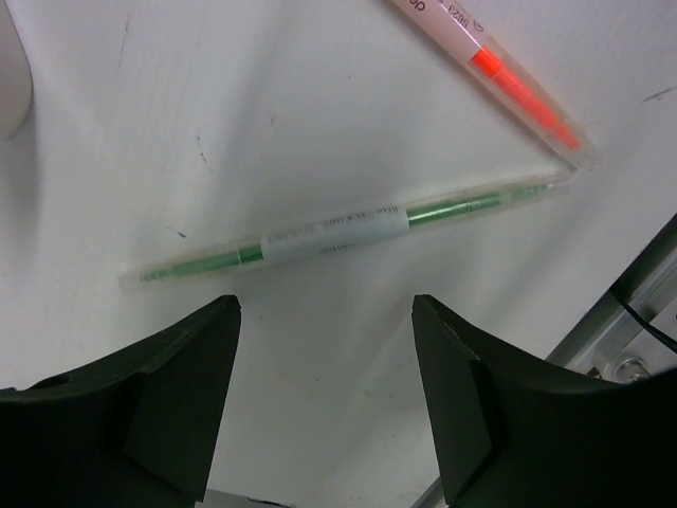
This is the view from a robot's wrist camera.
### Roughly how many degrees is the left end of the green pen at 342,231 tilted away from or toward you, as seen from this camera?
4° away

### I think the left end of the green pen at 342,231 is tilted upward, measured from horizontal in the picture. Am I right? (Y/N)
N

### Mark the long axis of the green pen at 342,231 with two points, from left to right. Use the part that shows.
120,283 and 568,179

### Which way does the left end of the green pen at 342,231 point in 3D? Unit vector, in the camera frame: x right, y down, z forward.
x=-0.97, y=0.22, z=0.08

